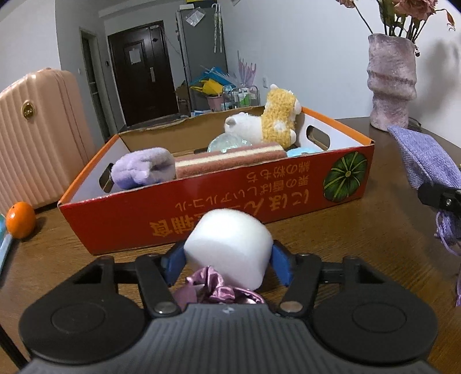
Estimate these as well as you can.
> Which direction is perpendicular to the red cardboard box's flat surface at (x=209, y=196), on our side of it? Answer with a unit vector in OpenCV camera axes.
x=0.19, y=0.55, z=-0.82
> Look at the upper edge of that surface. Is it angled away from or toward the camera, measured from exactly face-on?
Toward
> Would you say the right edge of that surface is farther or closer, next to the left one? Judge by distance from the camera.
Farther
